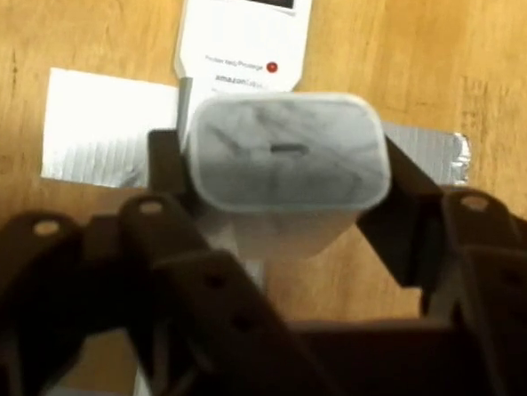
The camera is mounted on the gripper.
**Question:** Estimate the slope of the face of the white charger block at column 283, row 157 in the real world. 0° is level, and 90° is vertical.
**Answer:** 12 degrees

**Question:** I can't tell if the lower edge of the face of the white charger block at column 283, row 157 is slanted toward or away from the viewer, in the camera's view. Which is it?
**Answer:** Toward

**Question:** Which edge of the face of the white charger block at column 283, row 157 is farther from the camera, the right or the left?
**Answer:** Right

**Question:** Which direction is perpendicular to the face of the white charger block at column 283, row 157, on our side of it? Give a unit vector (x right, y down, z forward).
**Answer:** [0.11, -0.17, -0.98]

